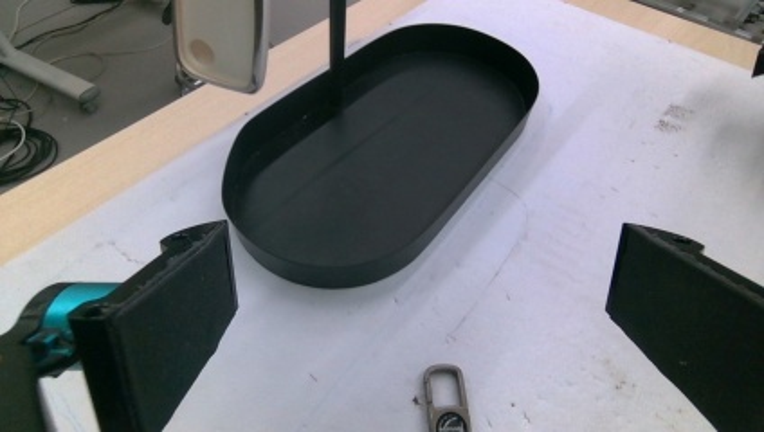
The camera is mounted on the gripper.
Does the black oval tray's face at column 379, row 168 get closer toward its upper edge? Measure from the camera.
No
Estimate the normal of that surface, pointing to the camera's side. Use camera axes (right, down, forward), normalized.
[0.07, -0.60, -0.80]
